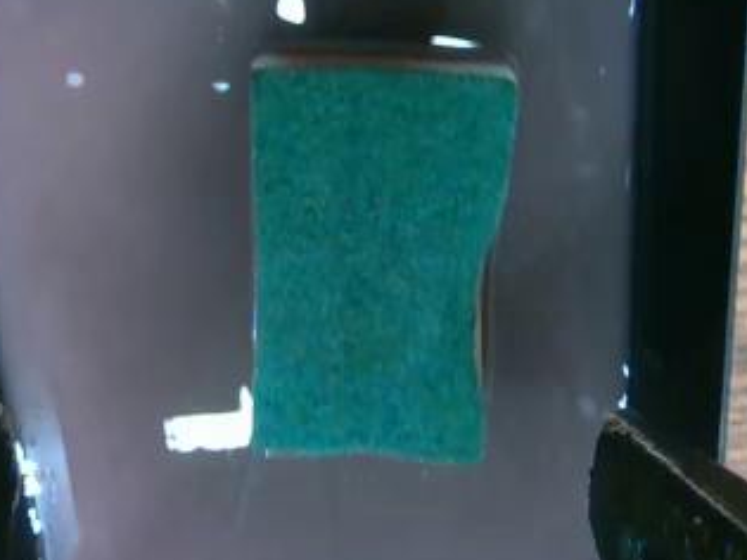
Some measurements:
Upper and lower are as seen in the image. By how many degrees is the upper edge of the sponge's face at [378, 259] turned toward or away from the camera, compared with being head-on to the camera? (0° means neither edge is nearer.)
Toward the camera by 23 deg.
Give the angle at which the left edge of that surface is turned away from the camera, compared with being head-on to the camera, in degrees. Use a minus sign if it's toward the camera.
-1
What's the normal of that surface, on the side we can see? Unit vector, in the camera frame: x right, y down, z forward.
(0.00, 0.41, -0.91)
